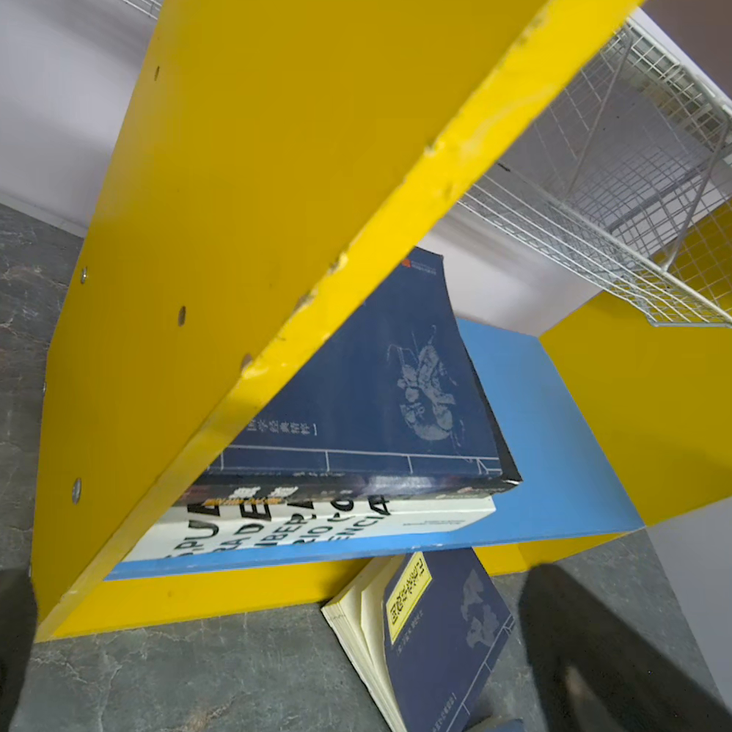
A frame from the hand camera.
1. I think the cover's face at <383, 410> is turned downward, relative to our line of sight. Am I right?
Nope
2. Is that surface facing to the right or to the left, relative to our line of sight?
To the right
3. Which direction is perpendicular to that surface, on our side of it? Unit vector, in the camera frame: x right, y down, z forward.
x=0.61, y=-0.39, z=-0.69
